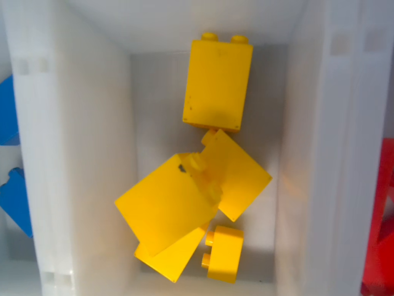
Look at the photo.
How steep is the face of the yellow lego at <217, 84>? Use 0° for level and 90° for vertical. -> 2°.
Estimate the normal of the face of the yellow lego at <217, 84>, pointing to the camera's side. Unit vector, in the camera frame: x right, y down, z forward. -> [-0.13, 0.02, -0.99]
